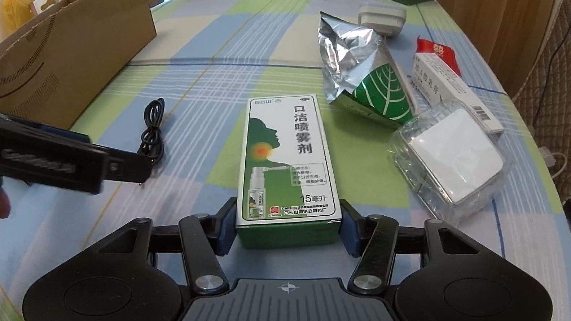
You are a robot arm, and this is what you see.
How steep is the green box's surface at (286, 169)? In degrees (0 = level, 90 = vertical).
2 degrees.

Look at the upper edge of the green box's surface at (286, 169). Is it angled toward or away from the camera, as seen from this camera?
Away.

